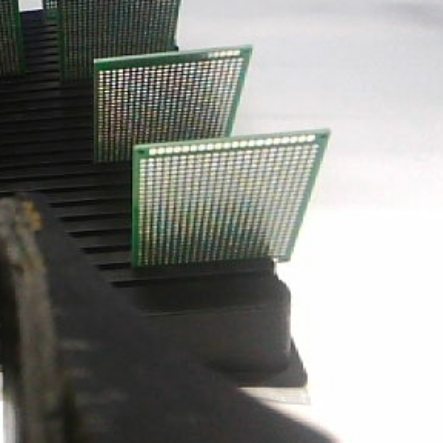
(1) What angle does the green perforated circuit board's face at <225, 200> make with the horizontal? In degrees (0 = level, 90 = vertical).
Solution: 74°
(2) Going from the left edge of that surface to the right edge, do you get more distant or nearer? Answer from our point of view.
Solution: more distant
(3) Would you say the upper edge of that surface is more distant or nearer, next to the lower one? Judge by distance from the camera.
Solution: nearer
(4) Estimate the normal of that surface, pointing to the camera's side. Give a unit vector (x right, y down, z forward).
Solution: (0.21, 0.84, -0.50)
